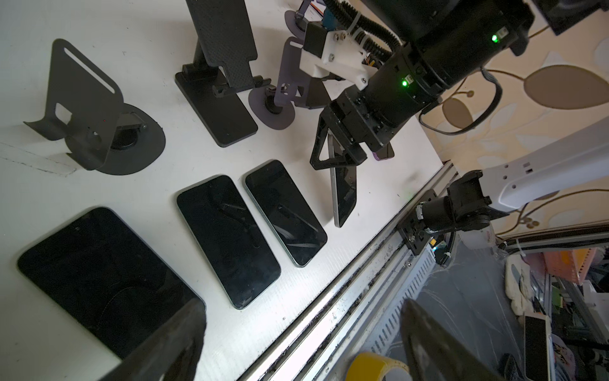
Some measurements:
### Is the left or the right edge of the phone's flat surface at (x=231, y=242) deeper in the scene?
right

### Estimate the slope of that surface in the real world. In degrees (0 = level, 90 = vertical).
1°

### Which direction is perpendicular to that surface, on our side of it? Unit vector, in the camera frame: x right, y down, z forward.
(0.49, -0.32, -0.81)

